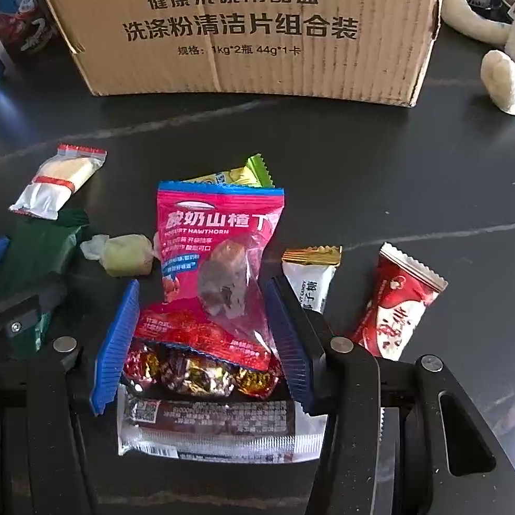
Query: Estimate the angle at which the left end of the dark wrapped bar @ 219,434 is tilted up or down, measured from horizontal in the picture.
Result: 3 degrees up
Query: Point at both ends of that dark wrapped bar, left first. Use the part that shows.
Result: 112,420 and 326,431
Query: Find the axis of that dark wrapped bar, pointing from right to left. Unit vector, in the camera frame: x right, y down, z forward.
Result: x=-1.00, y=0.05, z=0.05
